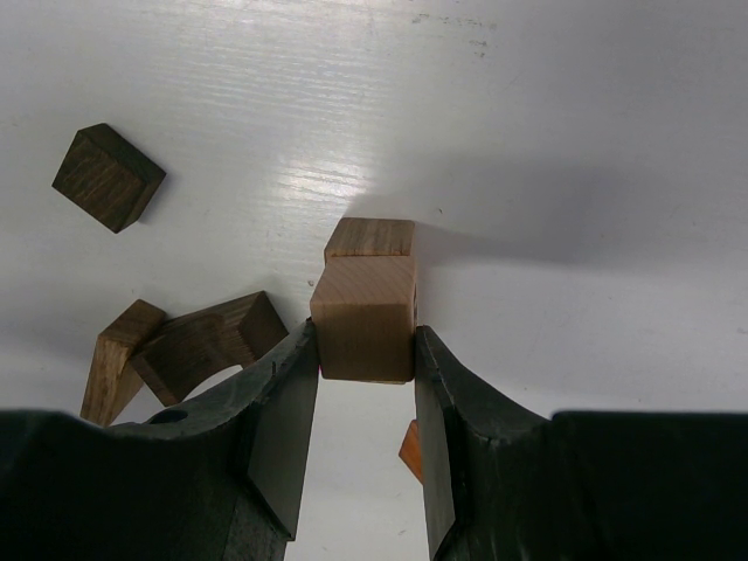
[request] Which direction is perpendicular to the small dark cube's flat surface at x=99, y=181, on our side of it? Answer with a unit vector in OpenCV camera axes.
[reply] [-0.13, 0.49, -0.86]
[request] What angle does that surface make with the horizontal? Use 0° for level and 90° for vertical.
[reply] 1 degree
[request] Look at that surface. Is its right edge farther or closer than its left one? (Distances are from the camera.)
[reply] closer
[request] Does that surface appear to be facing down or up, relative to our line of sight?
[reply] down
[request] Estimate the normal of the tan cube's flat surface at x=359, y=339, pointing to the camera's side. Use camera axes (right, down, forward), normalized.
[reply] [-0.14, 0.49, -0.86]
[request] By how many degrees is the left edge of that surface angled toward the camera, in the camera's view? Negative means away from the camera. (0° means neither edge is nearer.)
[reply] -12
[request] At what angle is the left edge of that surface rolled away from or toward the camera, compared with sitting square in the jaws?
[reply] 7 degrees away from the camera
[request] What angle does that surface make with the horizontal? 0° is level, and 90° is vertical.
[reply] 0 degrees
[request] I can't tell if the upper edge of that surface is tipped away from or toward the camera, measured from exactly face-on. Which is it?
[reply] toward the camera
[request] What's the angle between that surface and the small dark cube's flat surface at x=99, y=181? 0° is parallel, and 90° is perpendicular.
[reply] 1 degree
